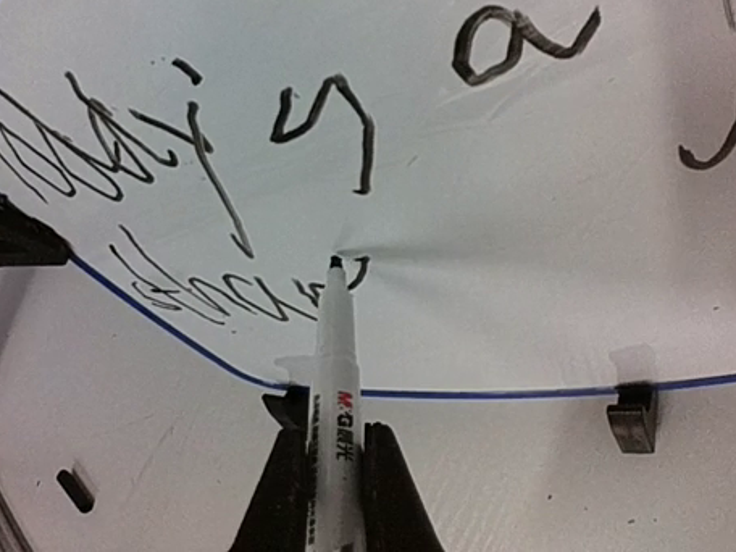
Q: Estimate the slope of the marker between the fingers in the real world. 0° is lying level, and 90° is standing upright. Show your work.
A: Ends: upper (336, 257); lower (335, 551)
Axis, lower to upper (right, down, forward): (-0.05, -0.59, 0.81)
Up: (-0.52, -0.28, -0.81)
Result: 27 degrees
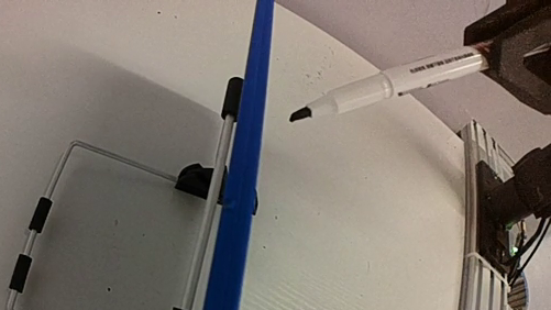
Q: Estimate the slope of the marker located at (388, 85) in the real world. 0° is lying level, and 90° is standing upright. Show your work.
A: Ends: left (289, 119); right (488, 56)
Axis, right to left (right, down, forward): (-0.92, 0.37, -0.13)
Up: (0.43, -0.58, -0.70)
Result: 31 degrees
